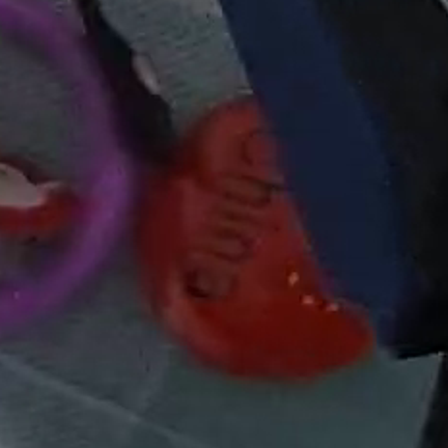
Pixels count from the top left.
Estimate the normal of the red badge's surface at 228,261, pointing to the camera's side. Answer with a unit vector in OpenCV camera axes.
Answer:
(-0.13, -0.07, -0.99)
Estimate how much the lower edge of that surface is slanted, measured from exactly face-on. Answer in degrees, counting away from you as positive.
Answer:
-2
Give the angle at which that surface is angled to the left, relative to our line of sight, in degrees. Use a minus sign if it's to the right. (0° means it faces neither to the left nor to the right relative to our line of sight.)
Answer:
7
